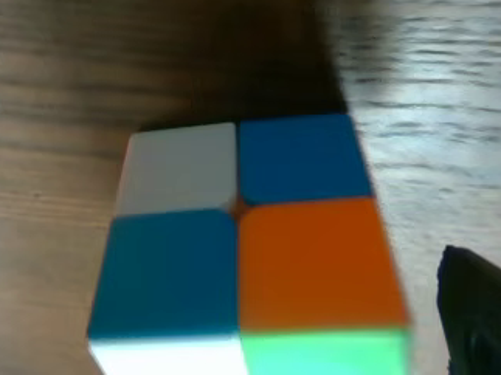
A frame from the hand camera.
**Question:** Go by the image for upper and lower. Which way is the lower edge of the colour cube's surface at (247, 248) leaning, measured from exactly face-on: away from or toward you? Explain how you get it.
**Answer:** Normal (right, down, forward): [-0.10, -0.66, -0.74]
Result: Toward

